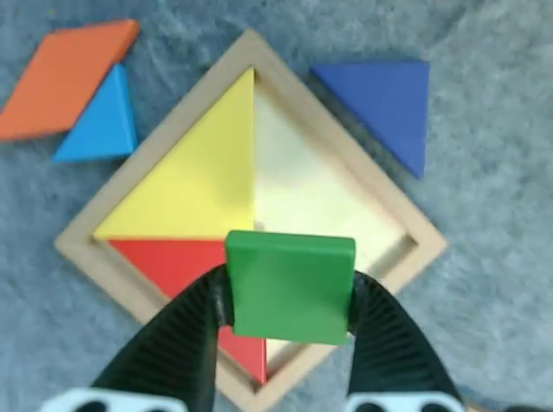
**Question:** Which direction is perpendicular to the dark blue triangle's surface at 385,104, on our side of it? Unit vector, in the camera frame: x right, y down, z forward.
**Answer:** (0.00, 0.18, -0.98)

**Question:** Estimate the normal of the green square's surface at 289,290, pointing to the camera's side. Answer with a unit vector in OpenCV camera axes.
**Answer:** (-0.13, 0.49, -0.86)

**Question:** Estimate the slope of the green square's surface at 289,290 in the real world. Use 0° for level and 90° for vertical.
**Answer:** 21 degrees

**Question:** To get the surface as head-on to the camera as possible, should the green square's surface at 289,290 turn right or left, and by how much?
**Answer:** turn it right by 8 degrees

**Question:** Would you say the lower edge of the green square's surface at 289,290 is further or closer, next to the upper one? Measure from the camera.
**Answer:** further

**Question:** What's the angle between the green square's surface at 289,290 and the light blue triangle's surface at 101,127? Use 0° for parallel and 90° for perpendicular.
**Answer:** 22 degrees

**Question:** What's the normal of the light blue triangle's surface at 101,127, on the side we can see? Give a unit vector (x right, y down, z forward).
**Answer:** (0.01, 0.16, -0.99)

